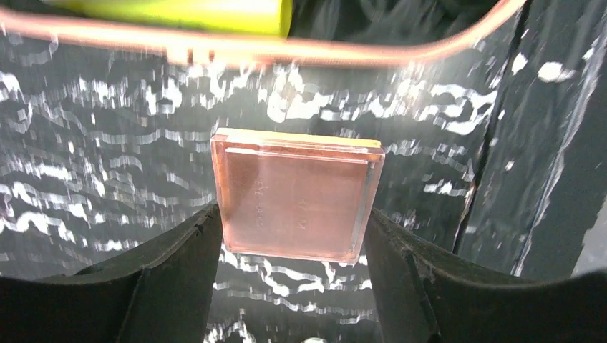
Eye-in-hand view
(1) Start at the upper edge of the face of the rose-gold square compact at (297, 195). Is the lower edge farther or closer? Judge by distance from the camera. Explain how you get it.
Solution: Normal (right, down, forward): x=-0.04, y=0.55, z=-0.83
Result: farther
